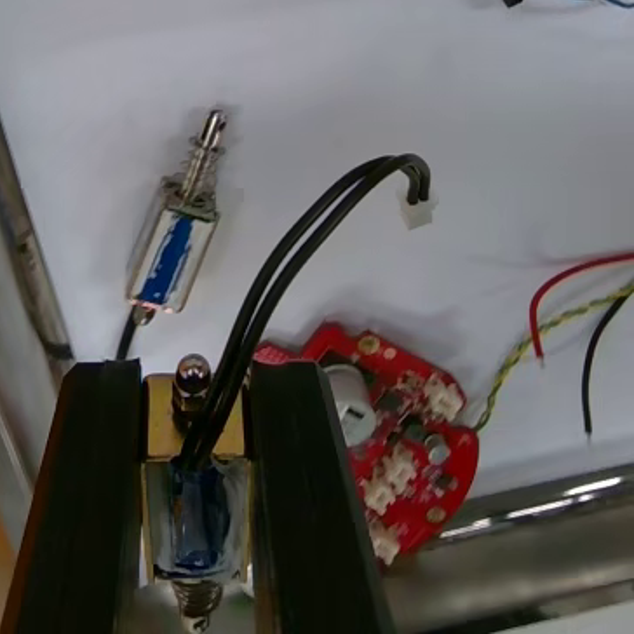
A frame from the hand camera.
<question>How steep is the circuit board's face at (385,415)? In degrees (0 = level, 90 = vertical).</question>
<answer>8 deg.</answer>
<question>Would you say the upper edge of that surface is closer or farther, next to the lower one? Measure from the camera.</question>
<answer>Closer.</answer>
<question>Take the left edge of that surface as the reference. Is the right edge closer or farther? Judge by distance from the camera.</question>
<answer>Farther.</answer>
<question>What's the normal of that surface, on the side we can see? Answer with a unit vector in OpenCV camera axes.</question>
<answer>[0.12, 0.59, -0.80]</answer>
